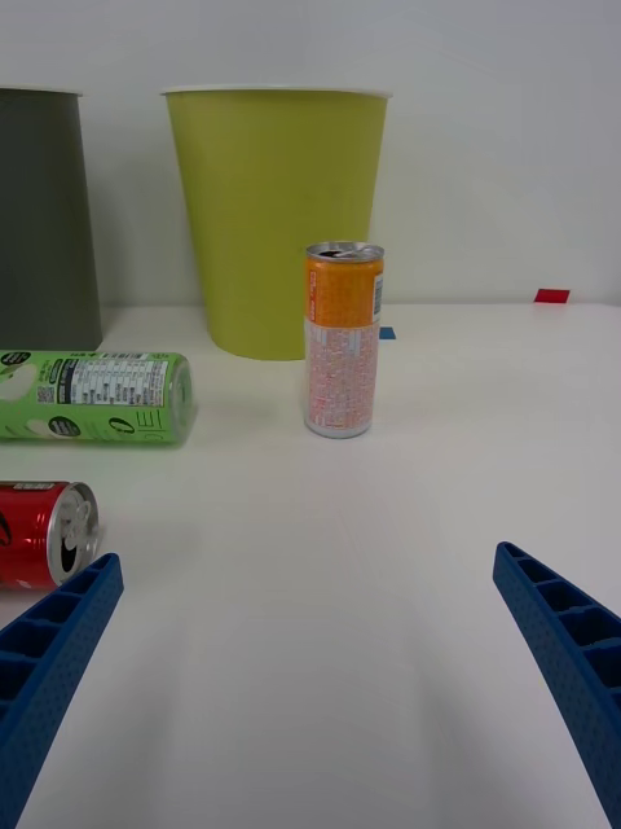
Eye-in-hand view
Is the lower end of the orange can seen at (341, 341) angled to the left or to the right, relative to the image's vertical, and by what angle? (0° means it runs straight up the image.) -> Left by 2 deg.
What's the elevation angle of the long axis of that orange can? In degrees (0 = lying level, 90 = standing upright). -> 90 deg.
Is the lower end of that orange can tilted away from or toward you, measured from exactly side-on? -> Away.
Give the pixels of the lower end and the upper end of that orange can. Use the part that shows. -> (337, 437) and (346, 241)
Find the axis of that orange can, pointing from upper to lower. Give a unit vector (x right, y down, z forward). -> x=-0.01, y=0.86, z=0.51
